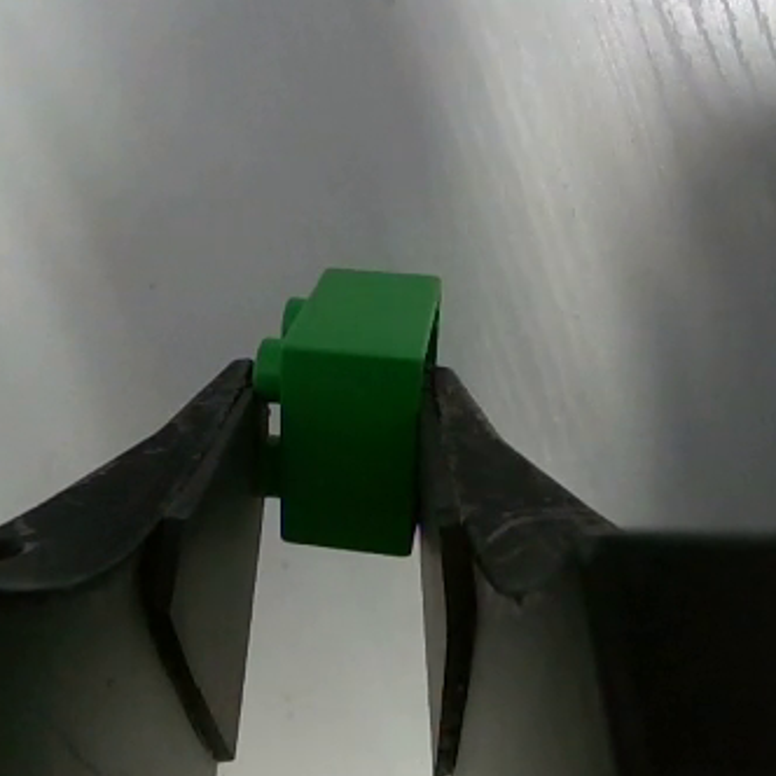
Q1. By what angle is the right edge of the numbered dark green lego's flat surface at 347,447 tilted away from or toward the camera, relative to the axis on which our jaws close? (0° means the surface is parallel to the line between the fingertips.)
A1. 8° toward

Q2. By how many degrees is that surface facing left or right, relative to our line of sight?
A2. 11° left

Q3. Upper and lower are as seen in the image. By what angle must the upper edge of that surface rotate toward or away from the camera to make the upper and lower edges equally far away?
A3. turn it 27° away from the camera

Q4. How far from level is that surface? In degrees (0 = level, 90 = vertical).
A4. 1°

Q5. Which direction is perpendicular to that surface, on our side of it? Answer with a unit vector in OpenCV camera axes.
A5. (-0.13, 0.39, -0.91)

